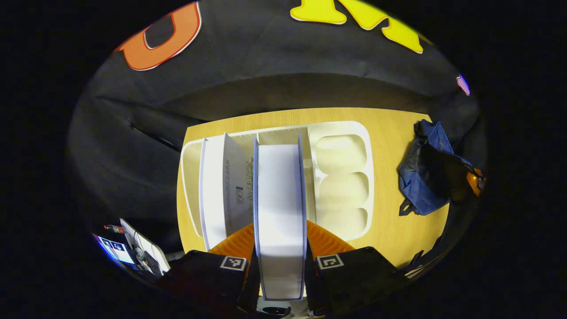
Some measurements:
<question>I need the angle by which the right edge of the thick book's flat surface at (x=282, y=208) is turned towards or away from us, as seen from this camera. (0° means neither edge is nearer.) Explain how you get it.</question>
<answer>Normal (right, down, forward): [-0.07, -0.40, -0.91]
Result: 4 deg towards.</answer>
